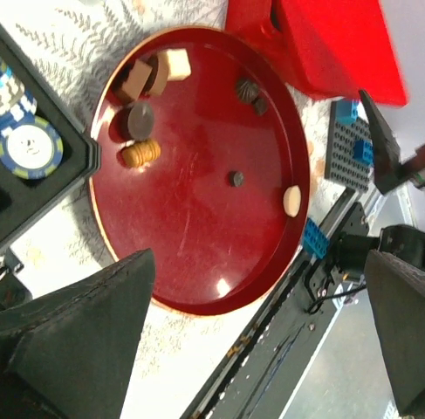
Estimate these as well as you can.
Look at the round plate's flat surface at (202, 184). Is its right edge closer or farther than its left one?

Farther

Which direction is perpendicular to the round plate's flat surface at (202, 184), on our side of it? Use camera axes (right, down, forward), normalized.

[0.65, 0.02, -0.76]

